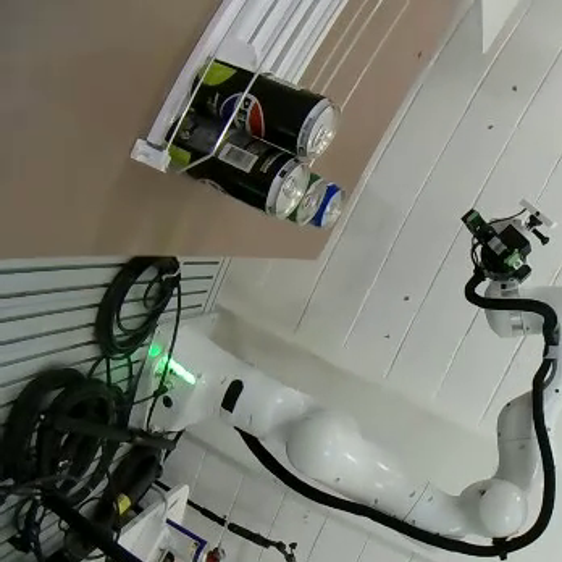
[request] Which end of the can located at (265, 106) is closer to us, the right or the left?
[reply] Right.
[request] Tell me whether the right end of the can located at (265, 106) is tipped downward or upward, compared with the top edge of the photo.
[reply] Down.
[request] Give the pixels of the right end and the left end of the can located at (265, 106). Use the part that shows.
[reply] (333, 135) and (196, 80)
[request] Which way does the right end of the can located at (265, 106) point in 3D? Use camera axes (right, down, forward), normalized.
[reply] x=0.86, y=0.42, z=-0.29
